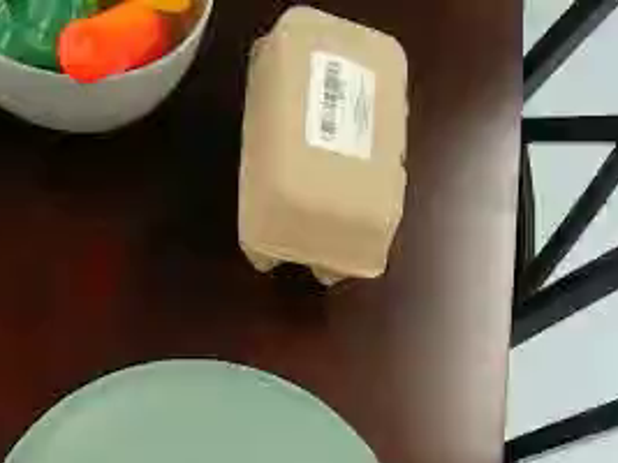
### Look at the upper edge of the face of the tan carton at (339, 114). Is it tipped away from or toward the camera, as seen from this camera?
away

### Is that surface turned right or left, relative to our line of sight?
right

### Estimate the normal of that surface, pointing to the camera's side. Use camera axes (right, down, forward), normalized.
x=0.32, y=-0.56, z=-0.76

